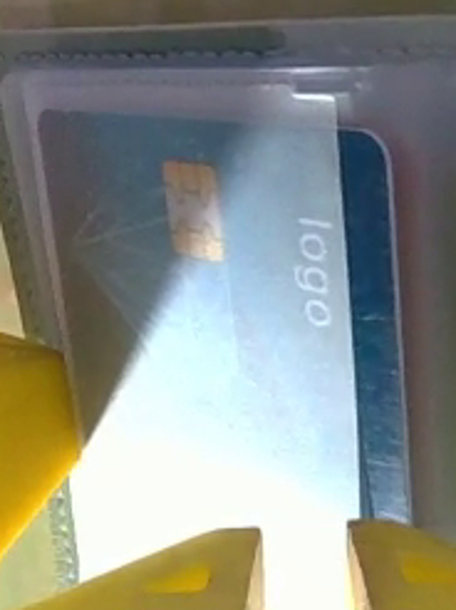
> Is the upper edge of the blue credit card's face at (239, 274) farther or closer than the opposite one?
closer
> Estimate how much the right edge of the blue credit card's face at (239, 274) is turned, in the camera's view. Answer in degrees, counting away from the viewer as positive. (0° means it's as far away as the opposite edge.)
-40
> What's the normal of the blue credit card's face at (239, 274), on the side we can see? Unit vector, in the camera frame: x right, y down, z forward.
x=-0.63, y=0.31, z=-0.71
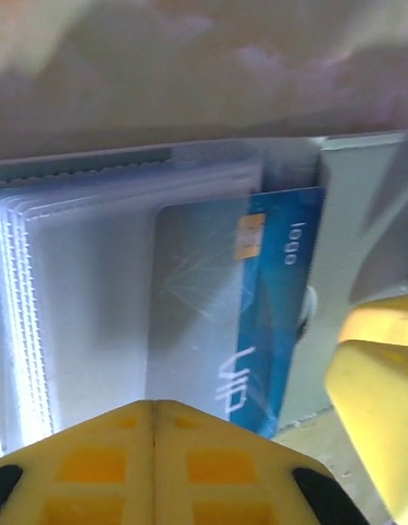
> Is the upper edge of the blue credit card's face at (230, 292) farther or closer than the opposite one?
closer
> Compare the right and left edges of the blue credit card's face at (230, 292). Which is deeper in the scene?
the right edge
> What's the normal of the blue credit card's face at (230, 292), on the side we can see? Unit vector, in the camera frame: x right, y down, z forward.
x=0.57, y=0.35, z=-0.74
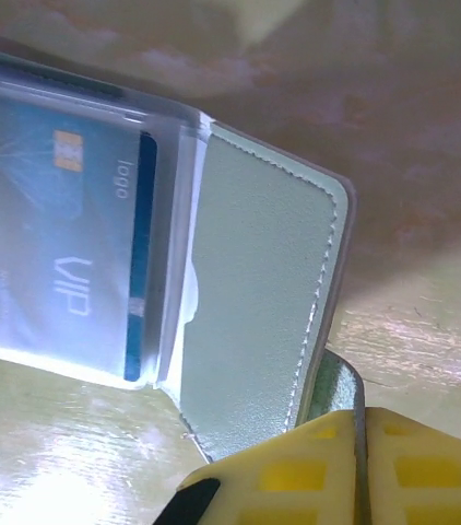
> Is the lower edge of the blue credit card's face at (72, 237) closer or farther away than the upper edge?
farther away
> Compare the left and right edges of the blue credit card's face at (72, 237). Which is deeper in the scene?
the left edge
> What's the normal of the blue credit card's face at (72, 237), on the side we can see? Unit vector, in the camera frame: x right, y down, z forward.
x=-0.31, y=0.33, z=-0.89
